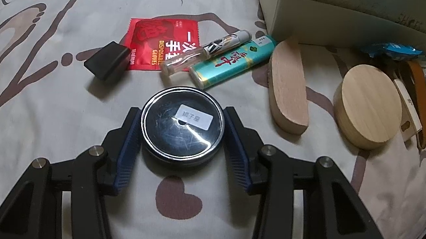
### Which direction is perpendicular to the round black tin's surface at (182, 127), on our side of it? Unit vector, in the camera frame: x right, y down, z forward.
x=0.12, y=-0.37, z=-0.92

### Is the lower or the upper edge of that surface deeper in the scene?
The upper edge

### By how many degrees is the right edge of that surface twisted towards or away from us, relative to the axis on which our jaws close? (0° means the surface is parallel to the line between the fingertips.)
Towards us by 2 degrees

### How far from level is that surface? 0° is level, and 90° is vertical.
4 degrees

